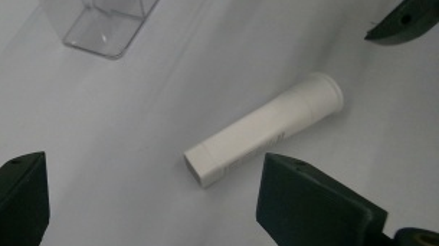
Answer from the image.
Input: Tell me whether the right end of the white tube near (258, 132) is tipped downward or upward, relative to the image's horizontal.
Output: up
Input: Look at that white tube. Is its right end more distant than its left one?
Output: yes
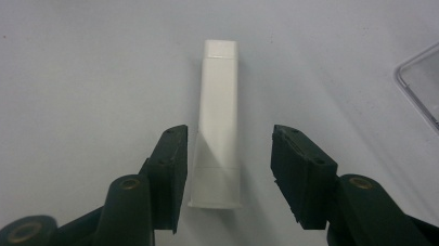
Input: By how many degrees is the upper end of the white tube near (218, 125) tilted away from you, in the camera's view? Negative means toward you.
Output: 20
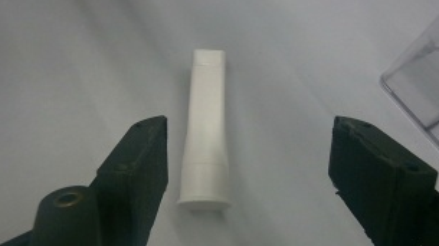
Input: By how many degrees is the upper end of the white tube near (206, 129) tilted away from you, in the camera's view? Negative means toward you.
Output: 28
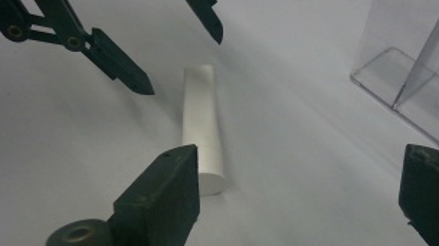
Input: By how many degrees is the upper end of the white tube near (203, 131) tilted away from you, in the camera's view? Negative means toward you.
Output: 42
